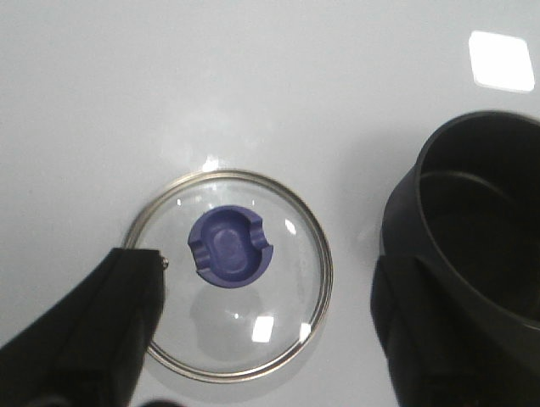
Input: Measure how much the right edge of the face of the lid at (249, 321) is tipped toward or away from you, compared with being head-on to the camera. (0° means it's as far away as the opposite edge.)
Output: 4 deg away from me
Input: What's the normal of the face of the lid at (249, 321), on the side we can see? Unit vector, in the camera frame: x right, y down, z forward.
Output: x=0.12, y=-0.39, z=-0.91
